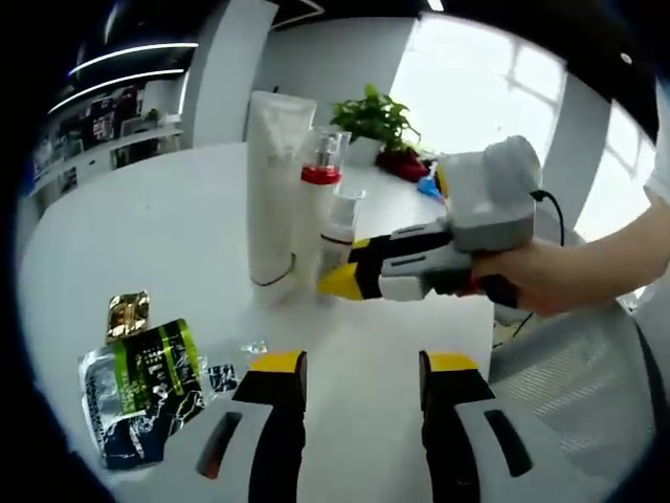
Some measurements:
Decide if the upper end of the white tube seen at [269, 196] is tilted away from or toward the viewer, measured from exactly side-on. toward the viewer
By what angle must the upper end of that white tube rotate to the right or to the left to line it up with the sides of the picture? turn it to the left by 3°
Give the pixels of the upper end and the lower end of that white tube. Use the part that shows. [282, 92] and [271, 302]
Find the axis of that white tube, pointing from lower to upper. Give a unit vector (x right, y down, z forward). x=0.15, y=-0.82, z=-0.55
